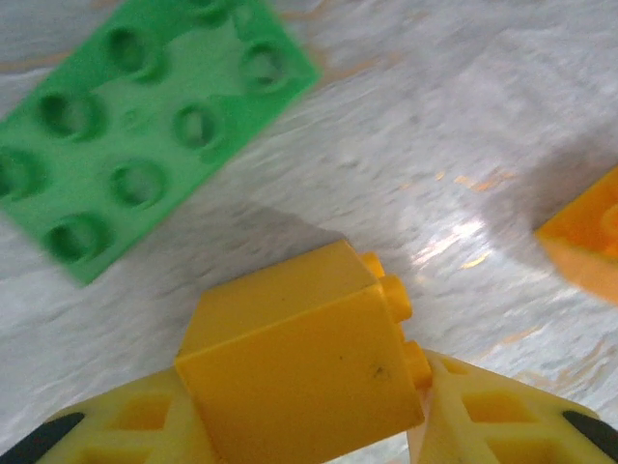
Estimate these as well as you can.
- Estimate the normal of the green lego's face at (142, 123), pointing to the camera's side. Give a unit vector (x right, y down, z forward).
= [0.07, 0.22, -0.97]
